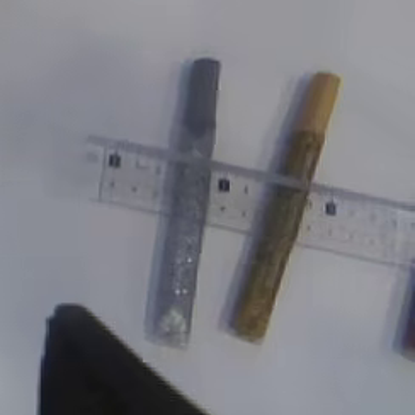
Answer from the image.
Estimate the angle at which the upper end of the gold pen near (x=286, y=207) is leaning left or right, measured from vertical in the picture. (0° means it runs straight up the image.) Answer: 18° right
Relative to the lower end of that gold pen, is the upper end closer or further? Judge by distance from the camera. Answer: further
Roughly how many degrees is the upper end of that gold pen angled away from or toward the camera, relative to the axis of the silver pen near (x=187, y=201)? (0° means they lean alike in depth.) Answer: 4° away from the camera
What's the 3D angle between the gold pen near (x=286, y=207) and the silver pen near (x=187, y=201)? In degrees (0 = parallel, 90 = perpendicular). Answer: 11°
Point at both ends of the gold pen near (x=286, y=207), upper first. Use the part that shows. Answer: (x=330, y=73) and (x=244, y=338)
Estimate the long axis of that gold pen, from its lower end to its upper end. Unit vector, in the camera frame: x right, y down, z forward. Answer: x=0.30, y=-0.90, z=0.30
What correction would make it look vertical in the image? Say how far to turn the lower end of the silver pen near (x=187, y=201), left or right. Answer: turn it 8° right
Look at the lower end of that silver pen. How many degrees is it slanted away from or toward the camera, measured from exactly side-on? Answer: 15° toward the camera
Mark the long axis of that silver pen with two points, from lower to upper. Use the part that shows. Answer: (x=168, y=344) and (x=208, y=58)
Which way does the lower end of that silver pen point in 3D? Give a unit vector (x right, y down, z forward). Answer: x=-0.13, y=0.96, z=-0.25
